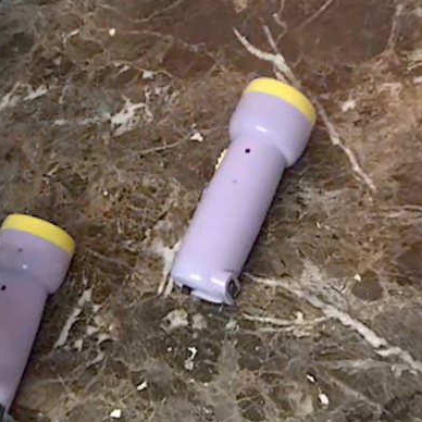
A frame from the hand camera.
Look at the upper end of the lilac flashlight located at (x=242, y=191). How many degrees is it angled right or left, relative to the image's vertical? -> right by 24 degrees
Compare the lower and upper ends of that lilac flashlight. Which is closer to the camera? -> the lower end
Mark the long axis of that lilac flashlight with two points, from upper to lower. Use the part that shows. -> (x=289, y=86) and (x=195, y=294)
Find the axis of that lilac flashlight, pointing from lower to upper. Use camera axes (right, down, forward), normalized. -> (0.43, -0.87, 0.25)
